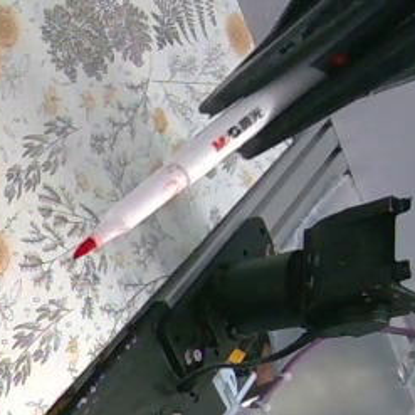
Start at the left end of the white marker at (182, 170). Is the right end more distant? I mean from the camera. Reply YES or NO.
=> YES
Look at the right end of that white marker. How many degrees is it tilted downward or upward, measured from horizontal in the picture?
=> 39 degrees upward
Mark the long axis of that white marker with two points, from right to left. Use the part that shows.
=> (313, 64) and (74, 257)
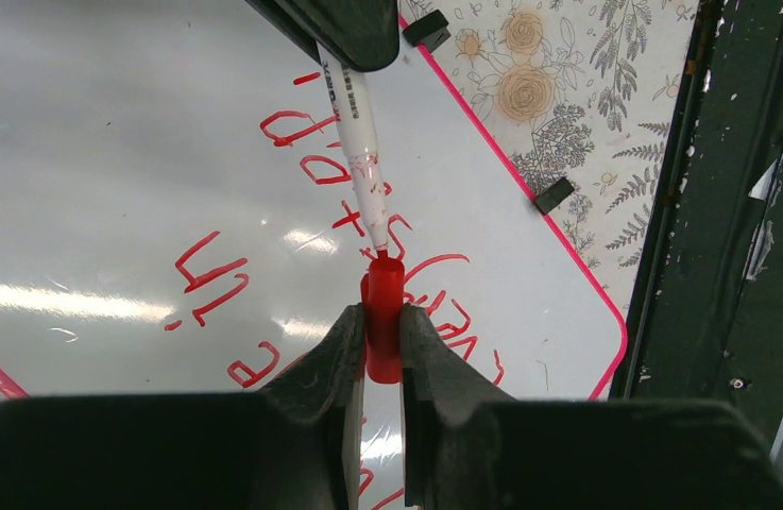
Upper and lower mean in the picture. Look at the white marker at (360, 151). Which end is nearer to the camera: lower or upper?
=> The upper end
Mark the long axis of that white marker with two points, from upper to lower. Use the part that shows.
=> (336, 41) and (382, 250)
